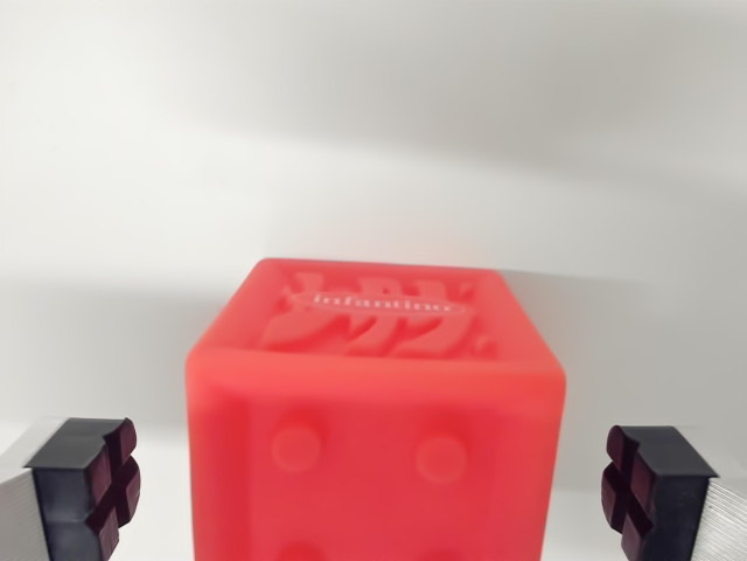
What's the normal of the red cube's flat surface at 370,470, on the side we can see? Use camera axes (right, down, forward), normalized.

(0.03, 0.27, -0.96)

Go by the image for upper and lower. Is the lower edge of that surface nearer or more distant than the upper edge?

More distant

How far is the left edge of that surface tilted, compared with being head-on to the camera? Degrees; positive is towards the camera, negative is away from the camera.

2

